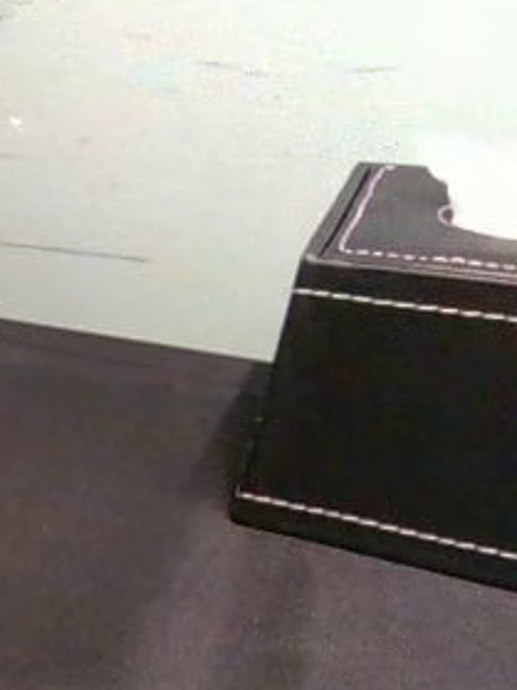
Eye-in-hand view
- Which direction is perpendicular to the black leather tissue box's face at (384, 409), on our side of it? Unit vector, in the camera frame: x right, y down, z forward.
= (-0.17, 0.36, -0.92)
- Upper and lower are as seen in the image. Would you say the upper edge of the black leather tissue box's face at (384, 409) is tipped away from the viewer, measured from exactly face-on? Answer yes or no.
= No
